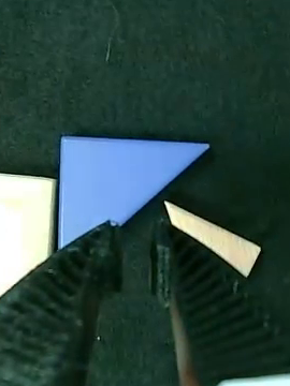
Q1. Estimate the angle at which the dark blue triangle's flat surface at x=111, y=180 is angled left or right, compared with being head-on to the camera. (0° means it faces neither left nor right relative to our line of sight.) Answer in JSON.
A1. {"direction": "left", "degrees": 7}

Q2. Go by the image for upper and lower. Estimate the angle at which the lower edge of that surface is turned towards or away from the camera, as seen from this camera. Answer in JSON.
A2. {"direction": "away", "degrees": 4}

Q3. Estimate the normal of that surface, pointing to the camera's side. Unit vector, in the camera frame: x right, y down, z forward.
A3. [-0.05, 0.10, -0.99]

